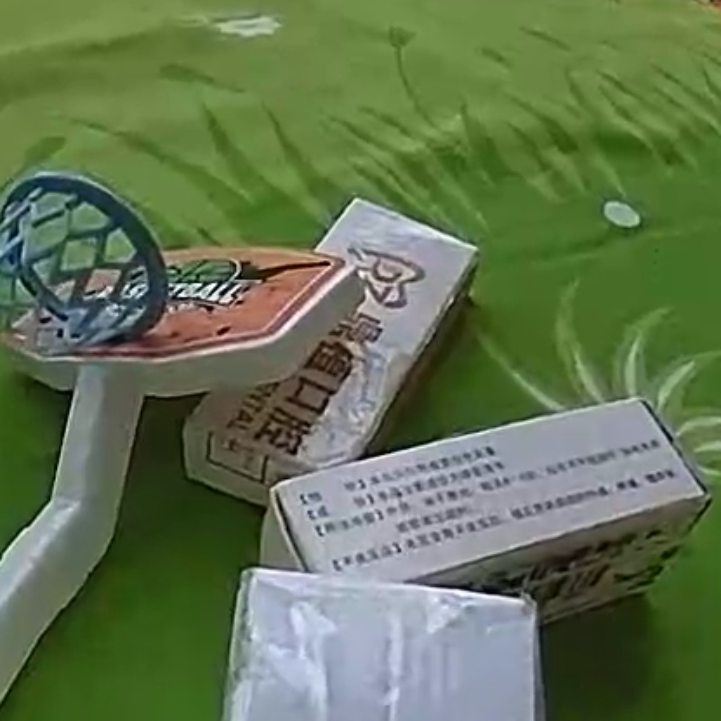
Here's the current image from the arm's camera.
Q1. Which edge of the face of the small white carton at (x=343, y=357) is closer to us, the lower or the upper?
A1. lower

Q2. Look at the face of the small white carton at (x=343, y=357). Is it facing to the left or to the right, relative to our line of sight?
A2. right

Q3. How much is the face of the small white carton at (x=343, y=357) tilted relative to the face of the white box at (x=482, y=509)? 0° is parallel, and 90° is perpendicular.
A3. 3°

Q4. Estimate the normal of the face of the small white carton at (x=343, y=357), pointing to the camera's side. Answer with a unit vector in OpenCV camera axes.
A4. (0.16, -0.68, -0.72)

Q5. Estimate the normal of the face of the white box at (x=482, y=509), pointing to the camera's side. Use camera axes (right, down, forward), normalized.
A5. (0.12, -0.71, -0.69)

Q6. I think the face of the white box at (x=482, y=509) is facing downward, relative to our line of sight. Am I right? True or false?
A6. false

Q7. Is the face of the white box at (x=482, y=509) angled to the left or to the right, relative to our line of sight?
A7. right

